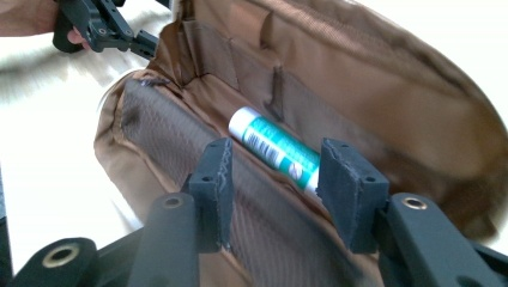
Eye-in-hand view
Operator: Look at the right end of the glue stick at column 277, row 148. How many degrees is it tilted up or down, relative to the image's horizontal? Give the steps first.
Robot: Ends: right column 323, row 181; left column 233, row 115
Result: 36° down.
